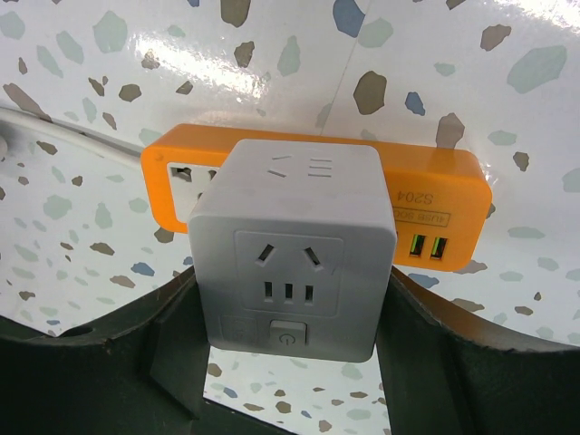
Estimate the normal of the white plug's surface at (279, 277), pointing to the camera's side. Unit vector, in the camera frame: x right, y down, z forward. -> [-0.12, 0.47, -0.87]
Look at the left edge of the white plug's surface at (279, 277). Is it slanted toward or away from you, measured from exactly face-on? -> away from me
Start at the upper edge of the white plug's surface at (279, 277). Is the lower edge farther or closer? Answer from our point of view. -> farther
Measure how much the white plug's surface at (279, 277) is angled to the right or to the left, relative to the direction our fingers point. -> to the left by 6°
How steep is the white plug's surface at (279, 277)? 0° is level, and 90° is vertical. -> 7°
